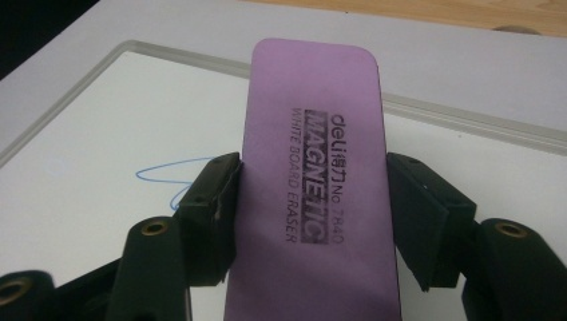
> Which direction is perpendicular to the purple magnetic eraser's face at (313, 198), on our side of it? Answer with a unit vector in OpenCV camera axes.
[0.02, -0.36, -0.93]
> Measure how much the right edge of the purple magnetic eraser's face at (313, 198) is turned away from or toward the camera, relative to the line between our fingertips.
0°
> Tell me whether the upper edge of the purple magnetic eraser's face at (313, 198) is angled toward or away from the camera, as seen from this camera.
Away from the camera
